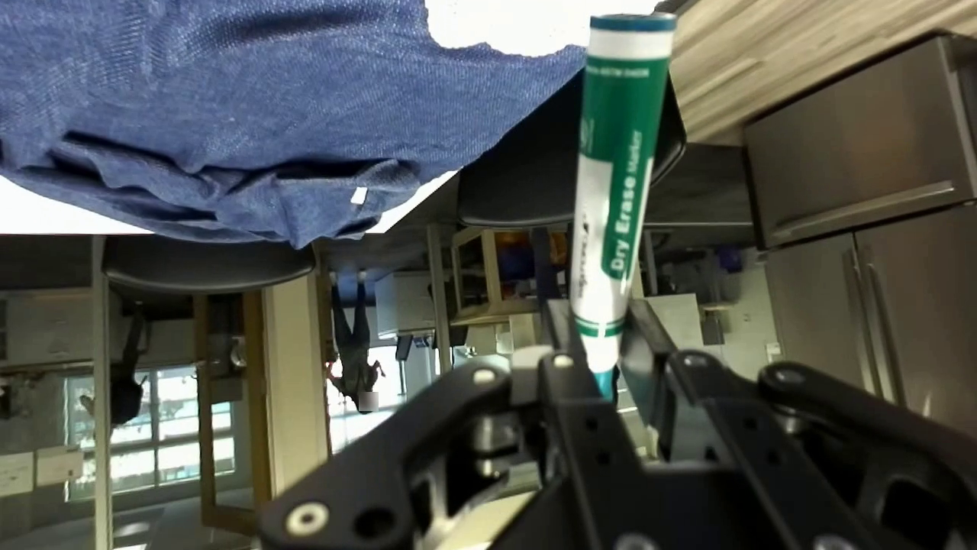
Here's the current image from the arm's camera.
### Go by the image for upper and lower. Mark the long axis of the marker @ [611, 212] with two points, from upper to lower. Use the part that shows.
[633, 13] and [591, 395]

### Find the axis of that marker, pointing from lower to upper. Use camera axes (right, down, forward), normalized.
[-0.02, -0.84, -0.53]

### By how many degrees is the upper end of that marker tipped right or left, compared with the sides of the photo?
6° right.

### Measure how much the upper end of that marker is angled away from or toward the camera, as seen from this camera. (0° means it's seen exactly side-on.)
29° toward the camera.

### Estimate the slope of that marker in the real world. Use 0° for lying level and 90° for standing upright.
50°.

